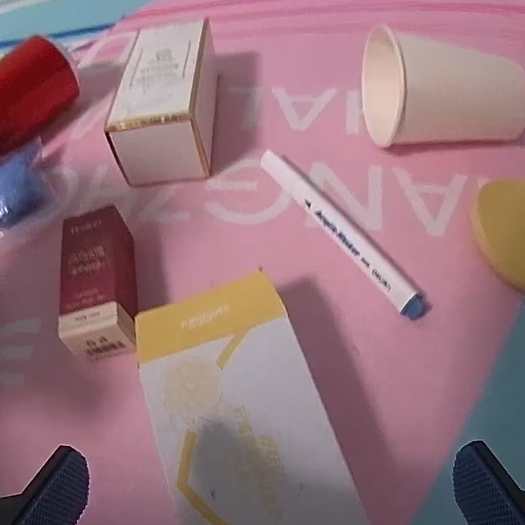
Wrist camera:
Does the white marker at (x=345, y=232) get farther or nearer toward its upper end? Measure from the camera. farther
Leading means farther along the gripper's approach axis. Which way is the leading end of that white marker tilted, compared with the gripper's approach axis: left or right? left
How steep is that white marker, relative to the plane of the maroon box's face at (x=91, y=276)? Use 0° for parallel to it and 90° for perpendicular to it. 1°
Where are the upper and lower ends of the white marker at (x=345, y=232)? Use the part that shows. (x=264, y=153) and (x=422, y=315)
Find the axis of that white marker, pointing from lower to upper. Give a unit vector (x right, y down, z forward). [-0.53, -0.66, 0.53]
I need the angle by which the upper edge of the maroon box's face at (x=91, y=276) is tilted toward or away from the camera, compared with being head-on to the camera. 35° away
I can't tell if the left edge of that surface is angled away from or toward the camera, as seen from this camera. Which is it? away
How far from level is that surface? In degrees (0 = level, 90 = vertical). 2°
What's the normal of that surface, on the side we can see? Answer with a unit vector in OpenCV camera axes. [-0.11, -0.55, -0.83]
